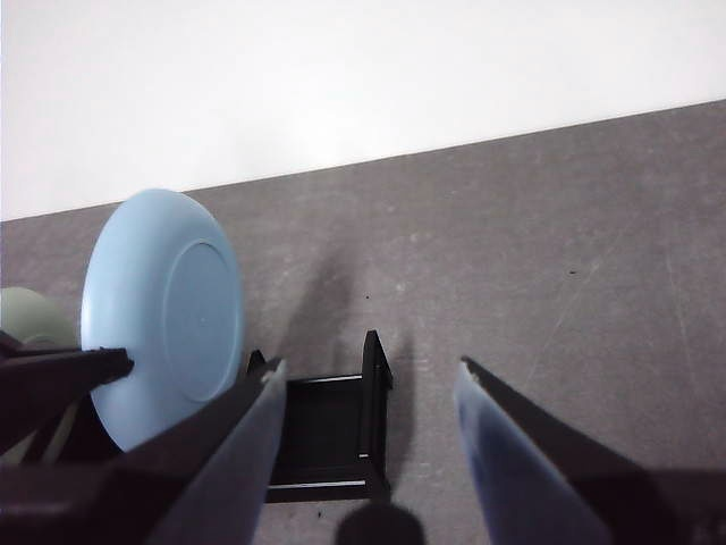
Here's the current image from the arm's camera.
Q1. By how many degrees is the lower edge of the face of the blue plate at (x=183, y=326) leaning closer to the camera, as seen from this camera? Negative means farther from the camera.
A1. 8

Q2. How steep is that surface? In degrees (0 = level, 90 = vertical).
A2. 87°.

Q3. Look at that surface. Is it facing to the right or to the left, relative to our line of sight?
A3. Right.

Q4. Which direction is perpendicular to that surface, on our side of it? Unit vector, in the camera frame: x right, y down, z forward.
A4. [0.96, -0.12, -0.26]

